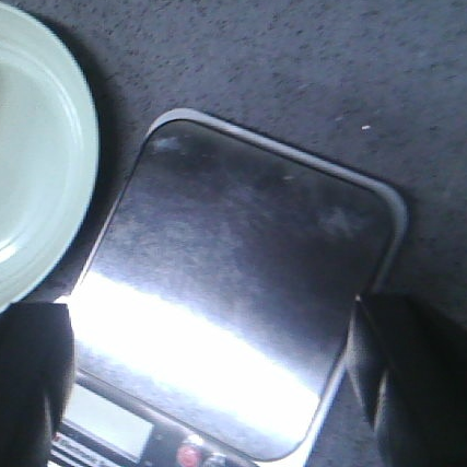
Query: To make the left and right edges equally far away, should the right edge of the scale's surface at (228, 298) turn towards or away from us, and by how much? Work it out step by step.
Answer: Normal (right, down, forward): (-0.08, -0.04, -1.00)
Result: Turn it away from us by 5°
